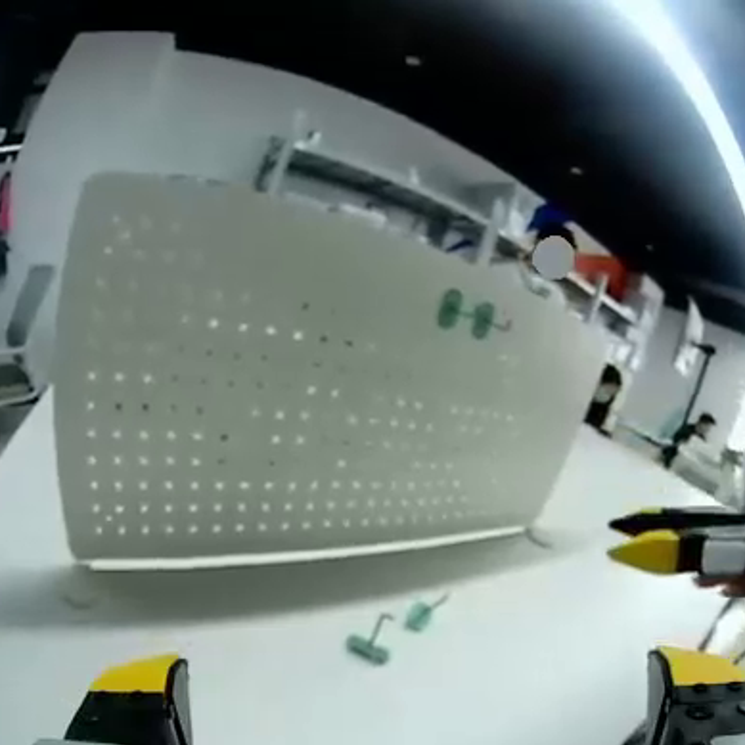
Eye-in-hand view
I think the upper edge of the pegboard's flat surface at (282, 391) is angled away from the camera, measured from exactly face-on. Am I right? No
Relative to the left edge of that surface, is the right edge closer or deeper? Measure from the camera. Deeper
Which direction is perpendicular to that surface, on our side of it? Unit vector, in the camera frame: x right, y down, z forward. [0.44, 0.29, -0.85]
